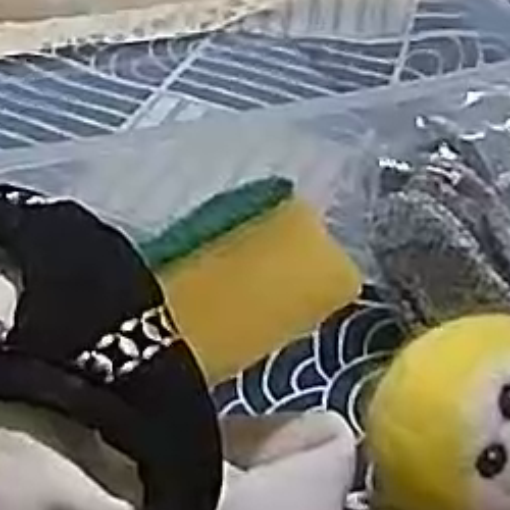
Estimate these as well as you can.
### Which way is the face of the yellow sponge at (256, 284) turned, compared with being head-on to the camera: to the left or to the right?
to the right

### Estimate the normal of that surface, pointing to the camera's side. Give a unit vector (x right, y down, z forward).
[0.43, -0.12, -0.90]

